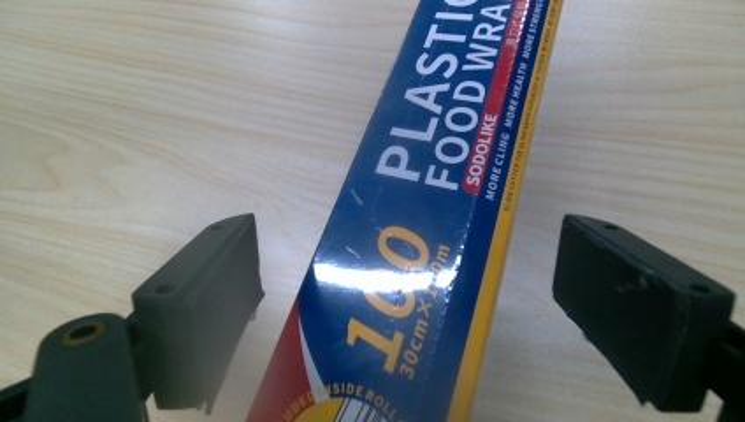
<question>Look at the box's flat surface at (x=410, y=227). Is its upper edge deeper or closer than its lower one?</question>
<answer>deeper</answer>
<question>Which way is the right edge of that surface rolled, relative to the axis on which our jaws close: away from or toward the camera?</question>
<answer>toward</answer>
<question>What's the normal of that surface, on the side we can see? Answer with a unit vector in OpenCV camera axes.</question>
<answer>[-0.15, -0.39, -0.91]</answer>
